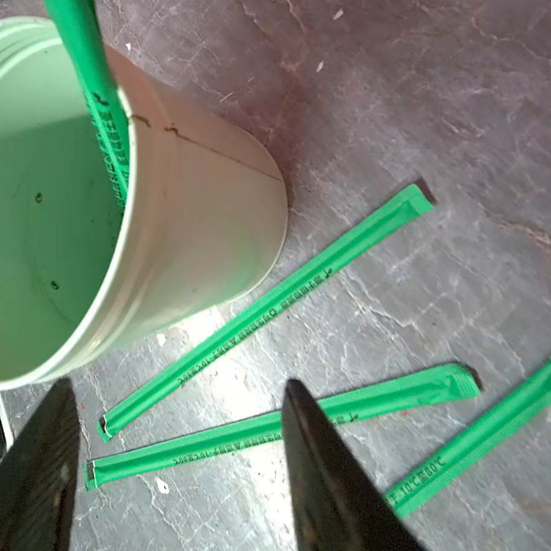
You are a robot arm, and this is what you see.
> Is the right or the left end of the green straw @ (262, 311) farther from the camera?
left
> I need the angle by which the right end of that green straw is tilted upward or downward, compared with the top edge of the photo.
36 degrees up
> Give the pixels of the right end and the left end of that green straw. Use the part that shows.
(423, 192) and (99, 431)
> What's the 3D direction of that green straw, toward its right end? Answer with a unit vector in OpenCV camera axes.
x=0.78, y=-0.56, z=-0.28
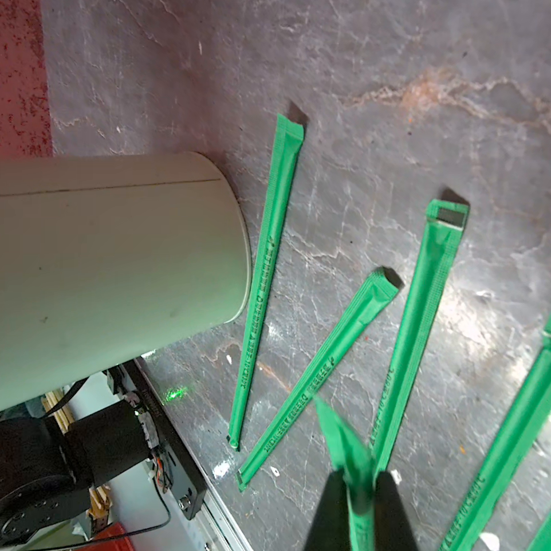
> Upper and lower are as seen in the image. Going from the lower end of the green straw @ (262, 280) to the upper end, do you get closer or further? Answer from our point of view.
closer
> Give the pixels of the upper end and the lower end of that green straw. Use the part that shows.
(291, 118) and (232, 449)
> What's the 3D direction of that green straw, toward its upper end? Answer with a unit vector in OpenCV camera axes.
x=0.17, y=-0.80, z=-0.57
